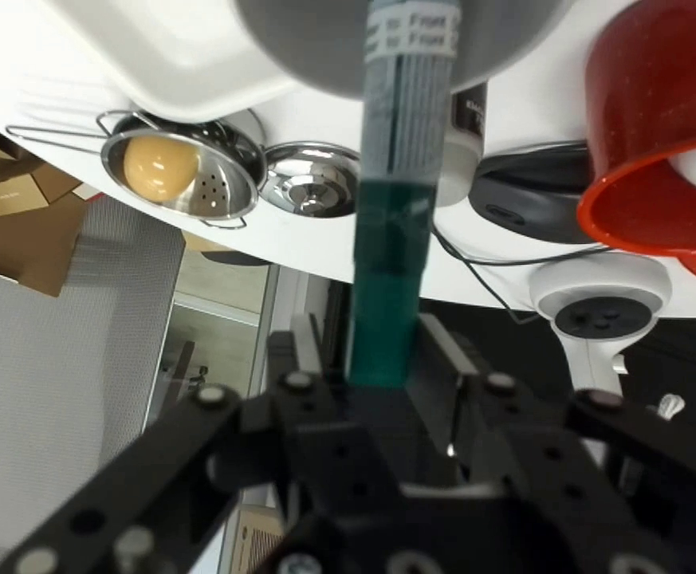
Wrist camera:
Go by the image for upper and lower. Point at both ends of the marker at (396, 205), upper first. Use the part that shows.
(417, 0) and (377, 390)
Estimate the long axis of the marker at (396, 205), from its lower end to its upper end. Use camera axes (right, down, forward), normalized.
[0.06, -0.91, -0.41]
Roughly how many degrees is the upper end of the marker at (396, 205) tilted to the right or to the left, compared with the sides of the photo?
right by 6 degrees
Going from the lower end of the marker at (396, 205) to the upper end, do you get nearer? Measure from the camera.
yes
